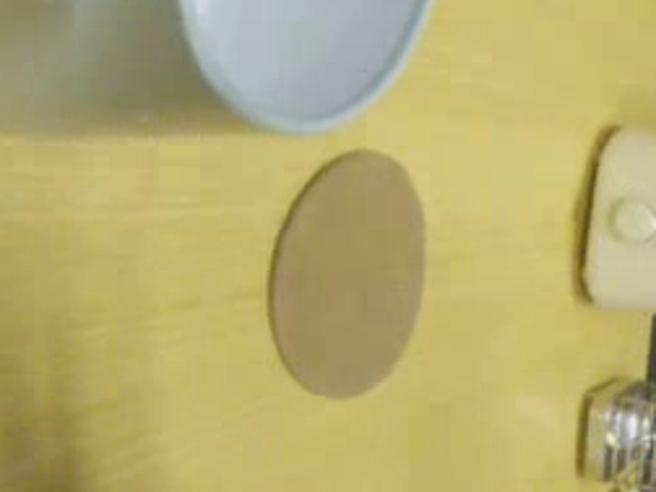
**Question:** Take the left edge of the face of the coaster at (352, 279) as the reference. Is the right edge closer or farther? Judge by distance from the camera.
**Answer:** farther

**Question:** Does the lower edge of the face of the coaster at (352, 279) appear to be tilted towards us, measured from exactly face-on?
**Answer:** no

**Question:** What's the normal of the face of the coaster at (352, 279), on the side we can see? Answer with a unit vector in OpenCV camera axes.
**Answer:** [0.78, 0.14, -0.61]

